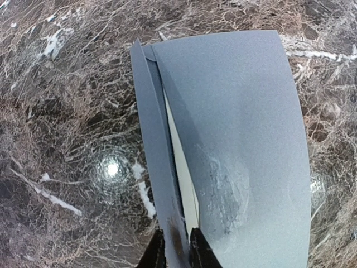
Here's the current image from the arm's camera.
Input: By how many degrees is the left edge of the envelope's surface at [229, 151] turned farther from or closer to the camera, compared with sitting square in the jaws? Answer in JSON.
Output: {"direction": "farther", "degrees": 2}
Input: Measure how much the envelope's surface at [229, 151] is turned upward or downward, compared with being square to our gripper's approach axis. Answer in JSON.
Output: {"direction": "up", "degrees": 27}
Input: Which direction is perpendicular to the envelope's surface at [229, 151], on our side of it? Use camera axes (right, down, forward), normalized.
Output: [-0.03, -0.06, -1.00]
